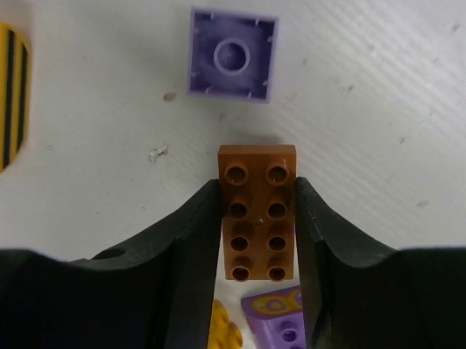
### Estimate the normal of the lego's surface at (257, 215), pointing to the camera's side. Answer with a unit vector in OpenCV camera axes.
(-0.08, 0.36, -0.93)

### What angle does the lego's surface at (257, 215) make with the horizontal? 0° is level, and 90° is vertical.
1°

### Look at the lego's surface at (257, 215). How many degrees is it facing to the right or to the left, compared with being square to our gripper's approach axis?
right by 2°

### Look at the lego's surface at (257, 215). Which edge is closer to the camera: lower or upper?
upper

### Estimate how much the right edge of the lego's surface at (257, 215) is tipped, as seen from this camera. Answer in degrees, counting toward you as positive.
1

